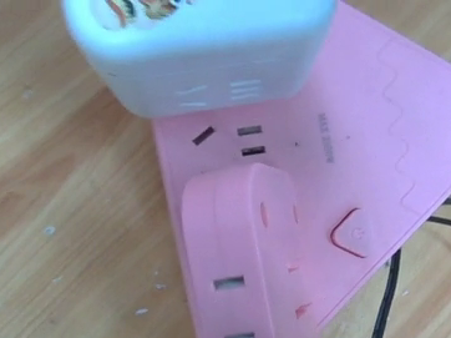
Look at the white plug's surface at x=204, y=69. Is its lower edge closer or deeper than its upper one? deeper
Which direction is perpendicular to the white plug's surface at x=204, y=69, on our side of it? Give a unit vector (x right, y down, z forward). [0.19, 0.96, -0.18]
